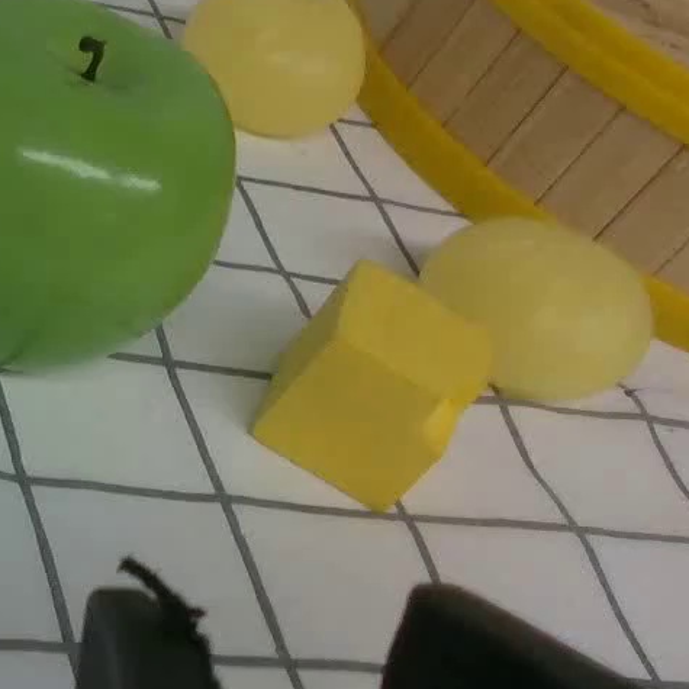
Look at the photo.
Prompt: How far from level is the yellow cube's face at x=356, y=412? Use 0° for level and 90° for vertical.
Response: 89 deg.

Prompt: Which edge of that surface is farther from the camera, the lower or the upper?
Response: The lower edge.

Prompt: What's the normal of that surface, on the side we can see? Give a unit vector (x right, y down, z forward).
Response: (-0.14, 0.53, -0.83)

